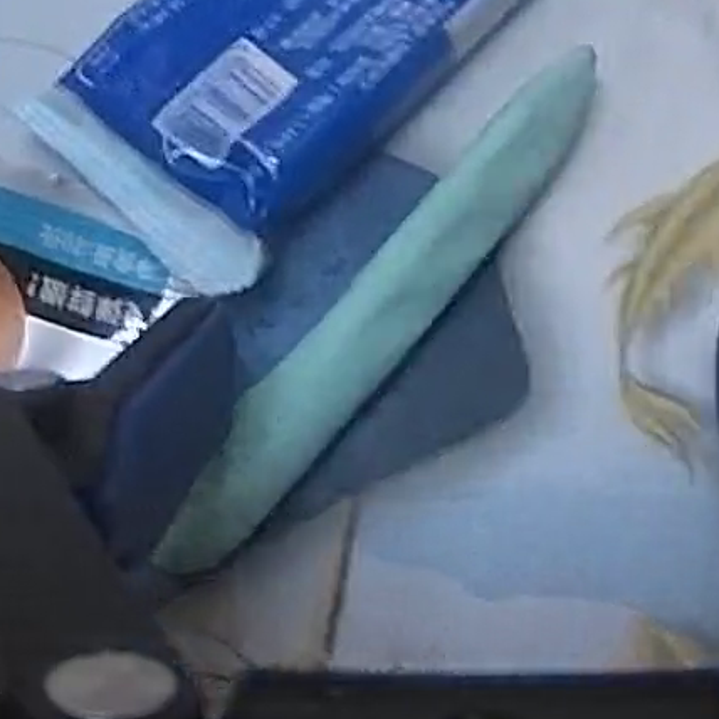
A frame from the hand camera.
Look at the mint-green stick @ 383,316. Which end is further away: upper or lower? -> upper
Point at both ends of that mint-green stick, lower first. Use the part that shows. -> 164,572 and 598,56
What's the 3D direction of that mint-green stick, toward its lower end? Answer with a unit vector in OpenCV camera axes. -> (-0.63, 0.76, -0.18)
